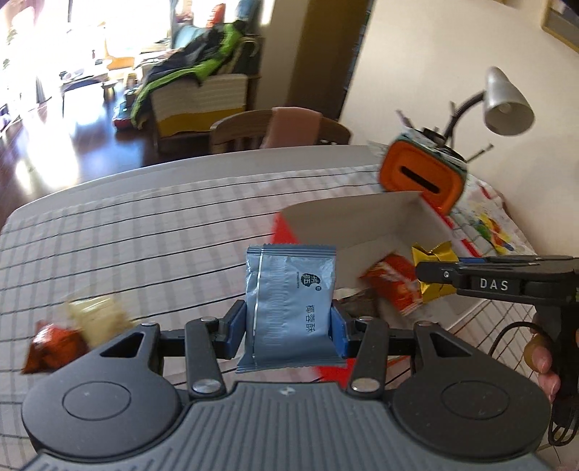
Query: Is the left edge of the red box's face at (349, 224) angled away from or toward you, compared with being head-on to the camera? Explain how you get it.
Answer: Normal (right, down, forward): (0.41, 0.65, -0.64)
Result: toward
